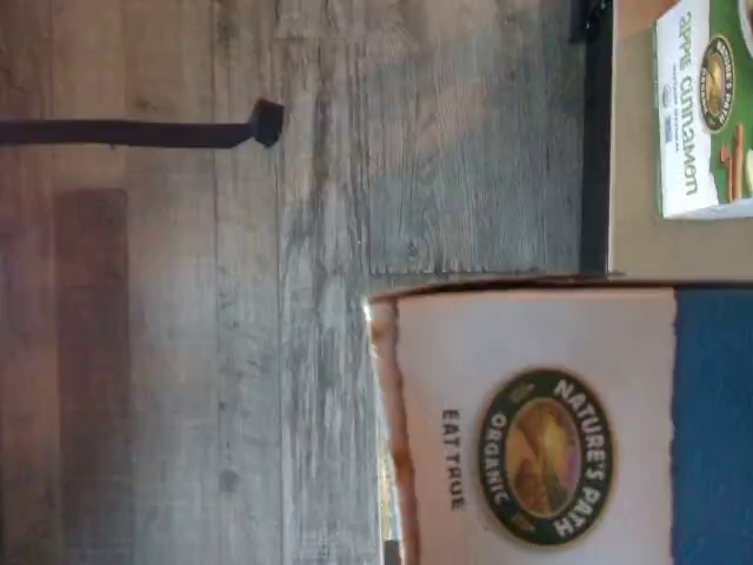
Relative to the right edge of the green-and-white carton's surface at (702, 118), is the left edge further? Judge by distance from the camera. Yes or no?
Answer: Yes
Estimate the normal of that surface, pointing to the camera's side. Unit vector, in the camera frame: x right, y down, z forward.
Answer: [-1.00, 0.05, -0.02]
